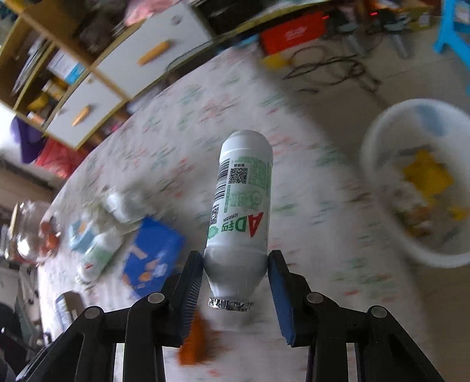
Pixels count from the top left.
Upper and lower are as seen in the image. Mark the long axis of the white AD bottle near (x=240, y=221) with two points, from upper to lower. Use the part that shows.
(x=249, y=130) and (x=231, y=311)
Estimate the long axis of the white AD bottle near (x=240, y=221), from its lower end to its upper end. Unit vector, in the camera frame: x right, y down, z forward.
x=0.10, y=-0.92, z=0.38
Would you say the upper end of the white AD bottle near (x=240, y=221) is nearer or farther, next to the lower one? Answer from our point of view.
farther
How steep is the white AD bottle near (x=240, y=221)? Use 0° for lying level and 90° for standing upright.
3 degrees
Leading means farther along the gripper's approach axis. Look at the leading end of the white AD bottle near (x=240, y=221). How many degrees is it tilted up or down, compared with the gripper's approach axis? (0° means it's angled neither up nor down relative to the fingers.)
up by 54 degrees
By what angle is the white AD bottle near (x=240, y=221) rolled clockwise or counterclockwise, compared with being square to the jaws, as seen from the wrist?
clockwise by 7 degrees
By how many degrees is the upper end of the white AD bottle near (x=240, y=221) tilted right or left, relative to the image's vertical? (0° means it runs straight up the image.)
right by 6 degrees
